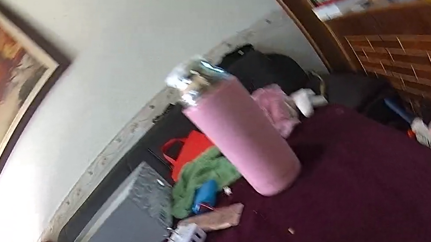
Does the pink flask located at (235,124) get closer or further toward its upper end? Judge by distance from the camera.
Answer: Closer.
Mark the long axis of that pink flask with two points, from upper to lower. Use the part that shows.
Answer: (180,64) and (285,189)
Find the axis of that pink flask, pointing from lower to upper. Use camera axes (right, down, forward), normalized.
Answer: [-0.63, -0.76, -0.15]
